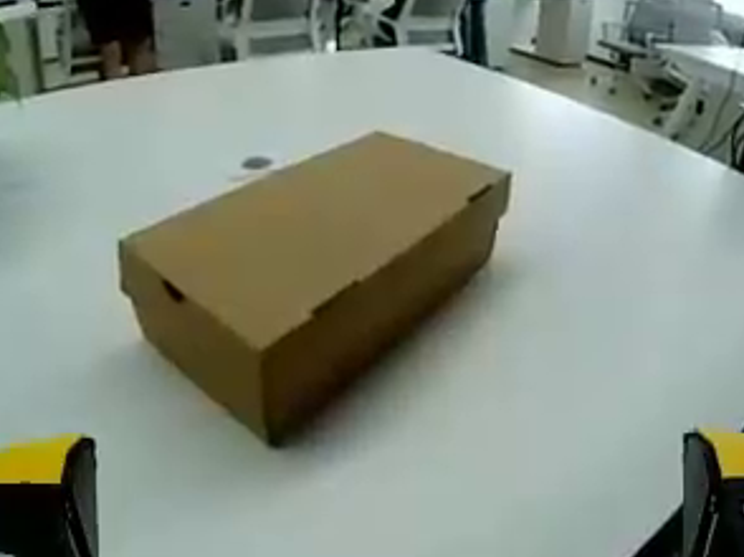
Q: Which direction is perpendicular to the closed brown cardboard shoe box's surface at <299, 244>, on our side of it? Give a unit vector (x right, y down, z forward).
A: [0.04, -0.81, -0.59]
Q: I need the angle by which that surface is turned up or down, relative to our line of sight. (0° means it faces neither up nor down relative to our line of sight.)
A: Up by 57 degrees.
